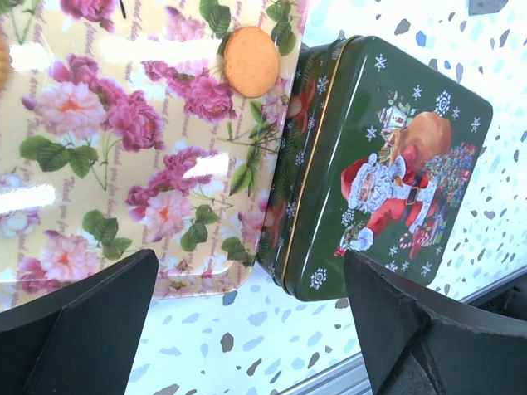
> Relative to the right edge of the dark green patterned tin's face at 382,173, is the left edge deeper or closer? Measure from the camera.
Closer.
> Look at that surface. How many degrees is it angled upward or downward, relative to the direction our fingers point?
Upward by 29 degrees.
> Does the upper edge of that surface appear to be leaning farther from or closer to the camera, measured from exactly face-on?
Closer to the camera.
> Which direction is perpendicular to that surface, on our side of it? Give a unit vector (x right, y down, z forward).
[0.49, 0.28, -0.83]
